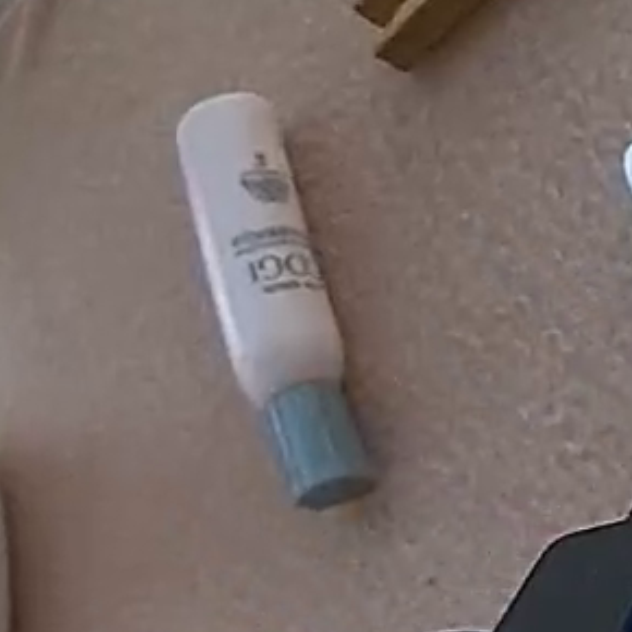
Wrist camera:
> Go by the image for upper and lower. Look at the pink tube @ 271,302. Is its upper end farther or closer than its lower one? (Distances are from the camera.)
Farther
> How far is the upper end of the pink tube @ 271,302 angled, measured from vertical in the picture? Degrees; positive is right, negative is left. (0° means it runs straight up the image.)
-16
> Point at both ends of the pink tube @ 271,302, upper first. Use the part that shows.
220,94 and 337,506
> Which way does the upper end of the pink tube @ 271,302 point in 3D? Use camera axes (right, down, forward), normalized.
(-0.27, -0.90, 0.34)
